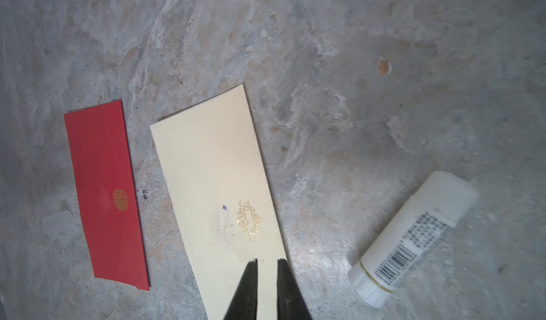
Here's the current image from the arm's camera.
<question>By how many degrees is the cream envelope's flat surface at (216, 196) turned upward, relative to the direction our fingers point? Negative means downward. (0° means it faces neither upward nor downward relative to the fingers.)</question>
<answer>19</answer>
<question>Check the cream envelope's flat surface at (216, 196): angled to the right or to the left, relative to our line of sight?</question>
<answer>left</answer>
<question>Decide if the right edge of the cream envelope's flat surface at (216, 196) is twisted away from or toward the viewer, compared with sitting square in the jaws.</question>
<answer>toward</answer>
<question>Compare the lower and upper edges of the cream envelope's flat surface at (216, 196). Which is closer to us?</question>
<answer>upper</answer>
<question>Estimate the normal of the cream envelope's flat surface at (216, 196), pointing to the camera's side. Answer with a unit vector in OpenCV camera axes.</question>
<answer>(-0.32, 0.12, -0.94)</answer>
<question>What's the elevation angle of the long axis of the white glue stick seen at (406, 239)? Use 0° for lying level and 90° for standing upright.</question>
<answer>0 degrees</answer>
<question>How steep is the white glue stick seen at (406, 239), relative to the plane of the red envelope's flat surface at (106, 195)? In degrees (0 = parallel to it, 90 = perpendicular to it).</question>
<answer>0 degrees</answer>
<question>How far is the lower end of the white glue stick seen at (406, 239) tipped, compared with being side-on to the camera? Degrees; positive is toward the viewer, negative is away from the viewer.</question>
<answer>-12</answer>
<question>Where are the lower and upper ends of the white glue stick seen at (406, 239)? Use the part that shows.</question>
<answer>(358, 293) and (461, 178)</answer>
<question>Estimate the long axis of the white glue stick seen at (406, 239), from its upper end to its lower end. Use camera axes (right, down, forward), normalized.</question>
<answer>(-0.48, 0.84, 0.27)</answer>
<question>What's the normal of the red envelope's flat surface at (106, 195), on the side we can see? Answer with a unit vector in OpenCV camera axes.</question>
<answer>(-0.31, 0.12, -0.94)</answer>
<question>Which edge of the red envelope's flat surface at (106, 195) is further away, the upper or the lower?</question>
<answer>lower</answer>
